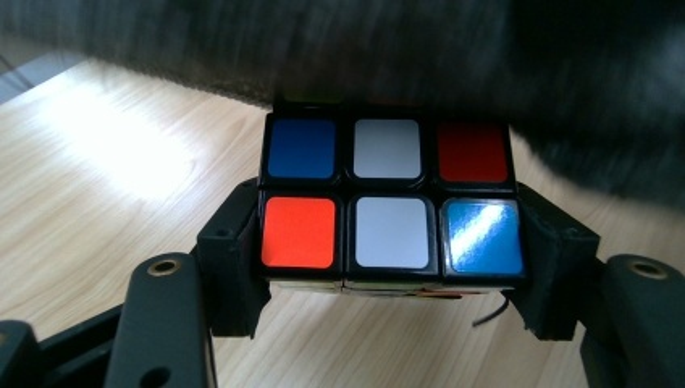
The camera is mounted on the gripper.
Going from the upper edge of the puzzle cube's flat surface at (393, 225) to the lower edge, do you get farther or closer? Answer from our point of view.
closer
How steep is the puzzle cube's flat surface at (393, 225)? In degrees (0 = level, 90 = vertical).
24°
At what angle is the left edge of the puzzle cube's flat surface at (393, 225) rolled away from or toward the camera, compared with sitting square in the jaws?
2° away from the camera
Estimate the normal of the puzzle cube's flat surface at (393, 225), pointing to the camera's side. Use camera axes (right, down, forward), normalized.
x=-0.03, y=-0.28, z=-0.96
